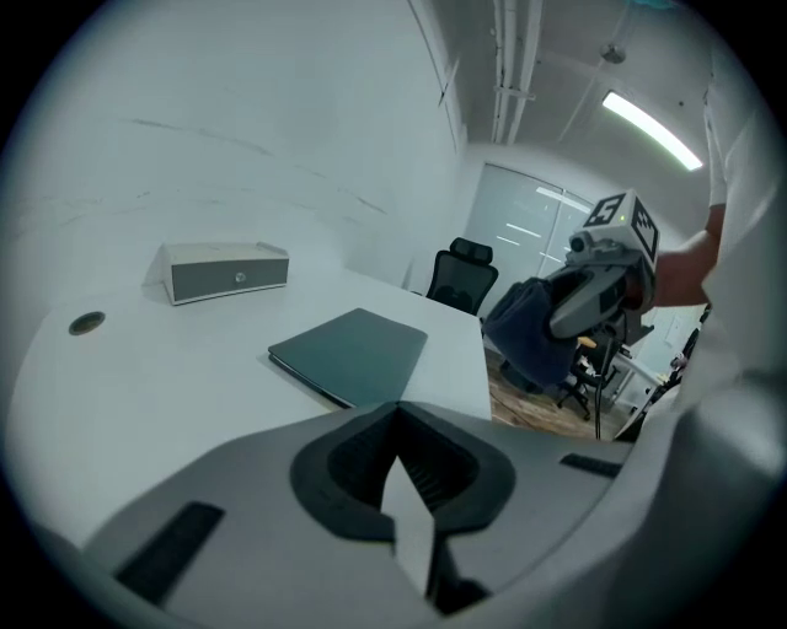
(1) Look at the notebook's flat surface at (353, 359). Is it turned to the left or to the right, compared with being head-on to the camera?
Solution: right
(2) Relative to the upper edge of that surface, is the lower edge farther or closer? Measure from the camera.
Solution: closer
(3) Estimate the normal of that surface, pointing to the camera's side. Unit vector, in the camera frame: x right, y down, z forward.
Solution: (0.27, -0.90, -0.36)
